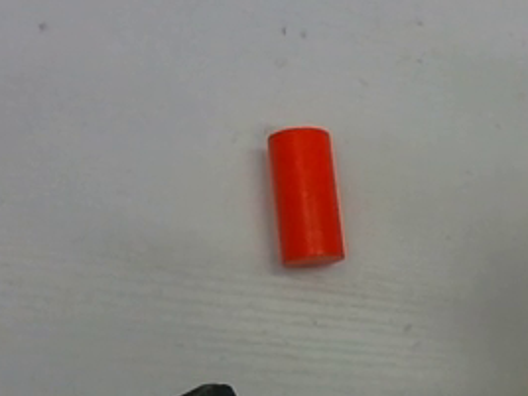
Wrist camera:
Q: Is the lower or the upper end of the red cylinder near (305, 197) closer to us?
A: lower
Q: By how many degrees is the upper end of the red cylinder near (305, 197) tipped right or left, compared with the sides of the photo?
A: 8° left
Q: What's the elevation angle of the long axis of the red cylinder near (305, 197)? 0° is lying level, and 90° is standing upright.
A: 1°
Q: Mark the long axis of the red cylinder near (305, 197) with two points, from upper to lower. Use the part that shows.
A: (295, 128) and (314, 265)
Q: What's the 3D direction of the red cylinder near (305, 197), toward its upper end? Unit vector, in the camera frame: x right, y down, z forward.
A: [-0.11, -0.97, 0.24]
